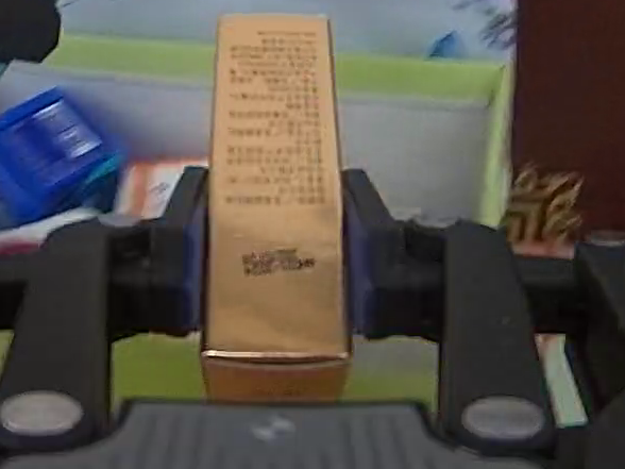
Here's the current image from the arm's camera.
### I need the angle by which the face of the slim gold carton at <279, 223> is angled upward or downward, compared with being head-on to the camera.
36 deg upward

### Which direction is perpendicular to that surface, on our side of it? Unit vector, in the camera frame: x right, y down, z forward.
(0.01, -0.57, -0.82)

